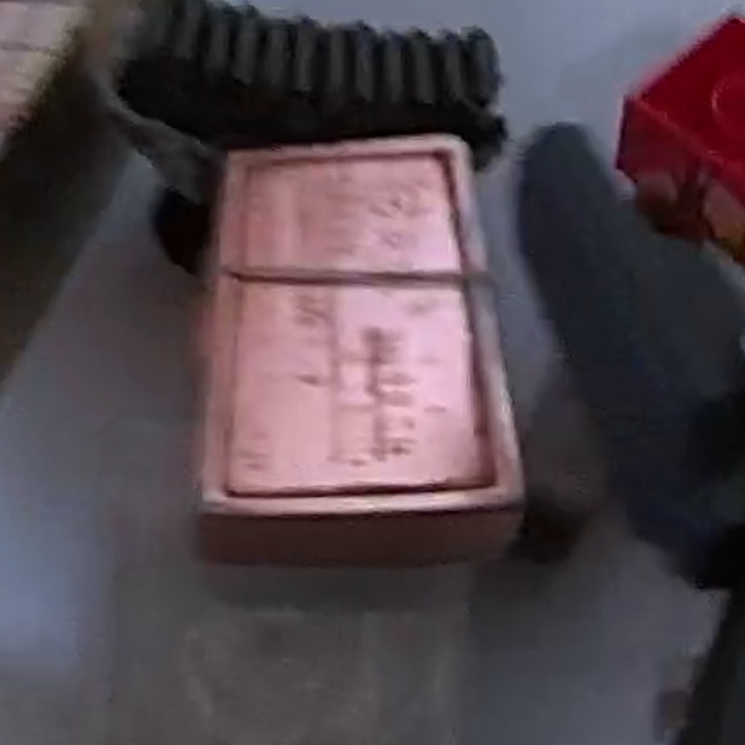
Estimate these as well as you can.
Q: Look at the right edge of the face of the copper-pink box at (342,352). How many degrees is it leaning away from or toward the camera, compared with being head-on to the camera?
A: 0 deg
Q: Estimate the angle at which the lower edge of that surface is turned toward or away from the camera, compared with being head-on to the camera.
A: toward by 36 deg
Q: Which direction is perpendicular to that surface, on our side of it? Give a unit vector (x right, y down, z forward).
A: (0.02, -0.58, -0.82)
